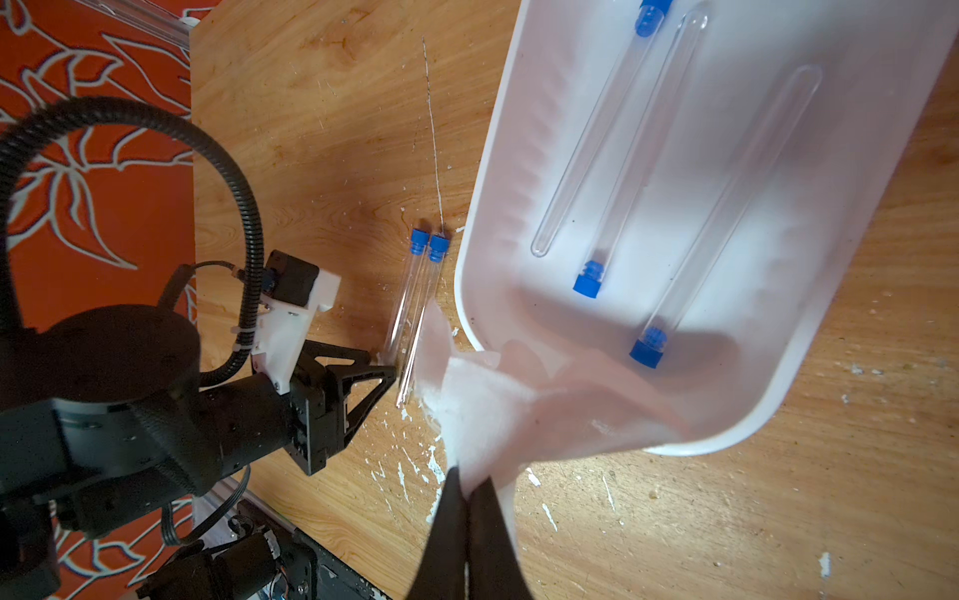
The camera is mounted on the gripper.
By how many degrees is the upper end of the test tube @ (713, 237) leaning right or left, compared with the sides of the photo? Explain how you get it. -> Ends: upper (812, 64); lower (640, 363)
Result: Right by 30 deg
